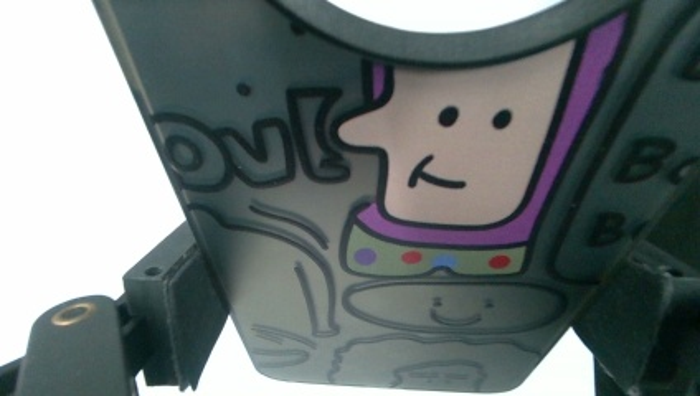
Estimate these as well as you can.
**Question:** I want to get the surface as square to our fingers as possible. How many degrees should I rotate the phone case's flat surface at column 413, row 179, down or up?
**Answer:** turn it 24 deg up

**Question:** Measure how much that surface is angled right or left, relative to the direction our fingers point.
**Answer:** 4 deg left

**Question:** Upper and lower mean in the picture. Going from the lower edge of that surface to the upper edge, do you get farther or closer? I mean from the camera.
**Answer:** closer

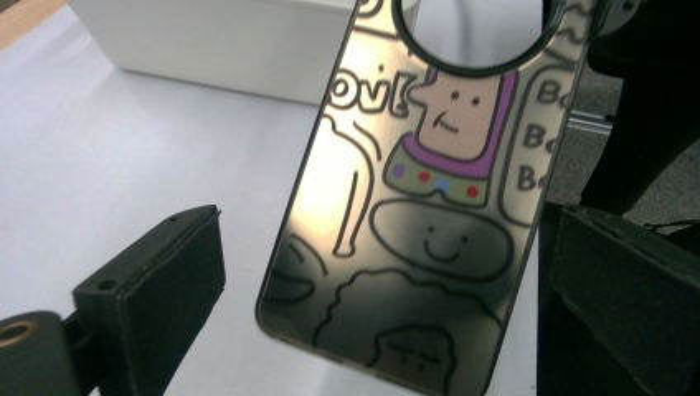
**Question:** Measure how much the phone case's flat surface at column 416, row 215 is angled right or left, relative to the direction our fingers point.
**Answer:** 7 deg left

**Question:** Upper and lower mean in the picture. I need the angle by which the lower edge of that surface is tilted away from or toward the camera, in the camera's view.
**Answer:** 4 deg toward the camera

